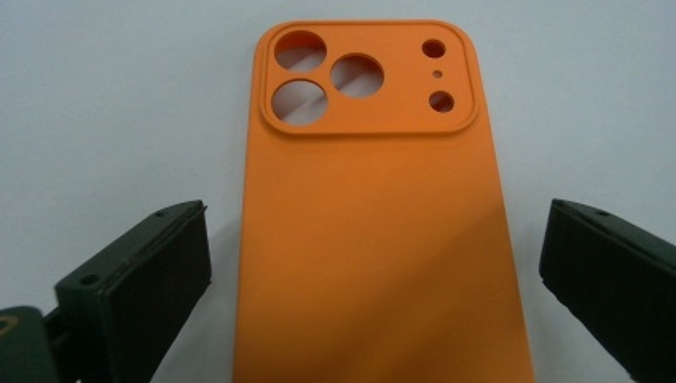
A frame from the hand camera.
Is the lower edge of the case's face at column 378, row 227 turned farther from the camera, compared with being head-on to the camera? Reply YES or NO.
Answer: NO
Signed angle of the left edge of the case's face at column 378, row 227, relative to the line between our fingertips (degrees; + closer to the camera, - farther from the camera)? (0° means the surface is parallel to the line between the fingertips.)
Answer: 1
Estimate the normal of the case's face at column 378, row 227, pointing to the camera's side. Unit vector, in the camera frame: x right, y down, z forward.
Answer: (0.02, -0.31, -0.95)
